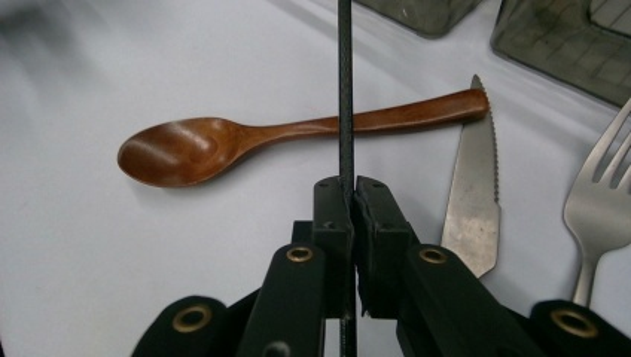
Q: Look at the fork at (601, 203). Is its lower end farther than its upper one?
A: No
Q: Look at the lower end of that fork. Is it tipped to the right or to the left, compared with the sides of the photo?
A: Left
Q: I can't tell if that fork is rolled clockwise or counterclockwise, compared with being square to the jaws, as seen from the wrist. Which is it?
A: CW
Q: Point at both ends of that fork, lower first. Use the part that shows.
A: (580, 303) and (625, 99)
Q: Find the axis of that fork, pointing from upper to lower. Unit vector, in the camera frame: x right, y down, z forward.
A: [-0.44, 0.85, -0.29]
